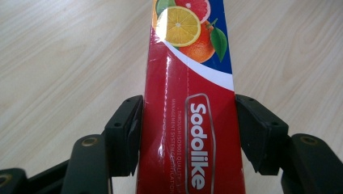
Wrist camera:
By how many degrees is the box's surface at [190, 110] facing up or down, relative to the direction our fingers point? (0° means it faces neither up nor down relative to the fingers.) up by 37°
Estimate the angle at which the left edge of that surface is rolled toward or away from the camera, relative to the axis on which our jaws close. toward the camera by 4°
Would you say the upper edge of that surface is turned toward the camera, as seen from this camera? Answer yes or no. no
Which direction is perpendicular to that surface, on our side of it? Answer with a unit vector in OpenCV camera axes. [0.06, -0.34, -0.94]
